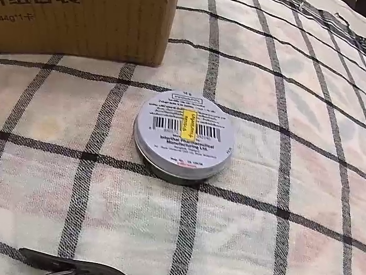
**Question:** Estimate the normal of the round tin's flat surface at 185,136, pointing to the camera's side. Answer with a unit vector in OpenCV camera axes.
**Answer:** x=0.22, y=-0.57, z=-0.79

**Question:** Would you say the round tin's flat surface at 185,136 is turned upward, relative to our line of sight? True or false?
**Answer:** true

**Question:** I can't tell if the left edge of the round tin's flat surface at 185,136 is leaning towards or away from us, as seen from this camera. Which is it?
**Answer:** towards

